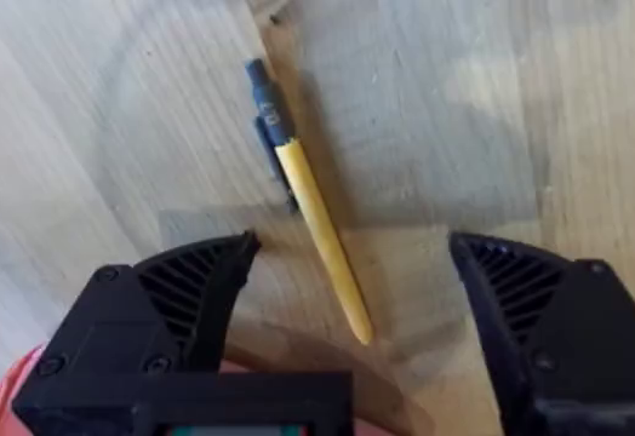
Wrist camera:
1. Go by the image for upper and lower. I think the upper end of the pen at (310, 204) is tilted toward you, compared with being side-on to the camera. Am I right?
yes
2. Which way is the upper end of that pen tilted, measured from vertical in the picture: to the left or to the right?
to the left
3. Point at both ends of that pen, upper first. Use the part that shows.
(249, 61) and (369, 342)
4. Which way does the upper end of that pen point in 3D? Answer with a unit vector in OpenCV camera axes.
(-0.36, -0.84, -0.42)
